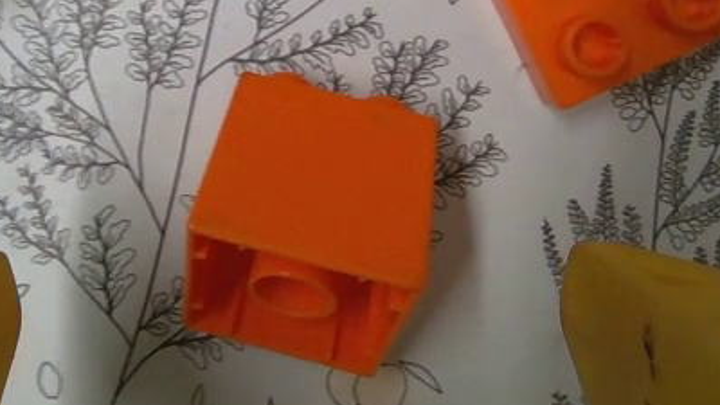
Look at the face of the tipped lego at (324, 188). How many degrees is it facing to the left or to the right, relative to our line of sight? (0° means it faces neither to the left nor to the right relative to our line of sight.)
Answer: right by 7 deg
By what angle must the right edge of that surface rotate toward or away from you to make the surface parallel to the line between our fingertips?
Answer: turn it toward me by 4 deg
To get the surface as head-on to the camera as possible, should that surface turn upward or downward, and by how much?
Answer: turn it down by 29 deg
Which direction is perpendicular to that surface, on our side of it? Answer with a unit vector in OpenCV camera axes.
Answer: (0.14, -0.47, -0.87)
